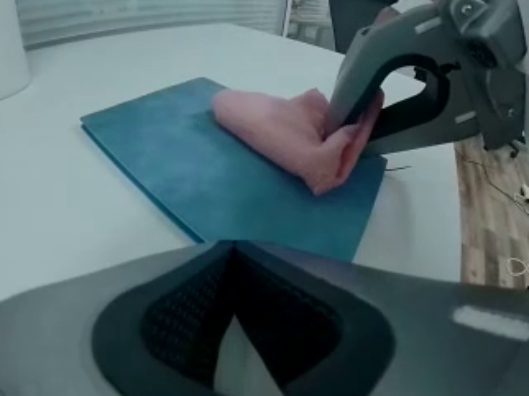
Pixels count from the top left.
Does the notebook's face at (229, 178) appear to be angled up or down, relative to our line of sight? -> Up
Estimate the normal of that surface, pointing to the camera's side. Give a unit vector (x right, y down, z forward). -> [0.19, -0.63, -0.75]
